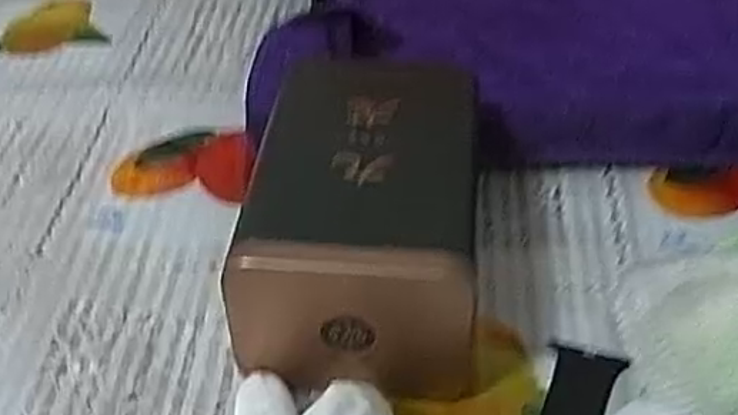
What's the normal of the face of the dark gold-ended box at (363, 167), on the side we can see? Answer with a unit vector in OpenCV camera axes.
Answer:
(-0.02, -0.74, -0.67)
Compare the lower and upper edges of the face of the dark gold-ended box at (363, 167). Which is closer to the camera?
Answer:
the lower edge
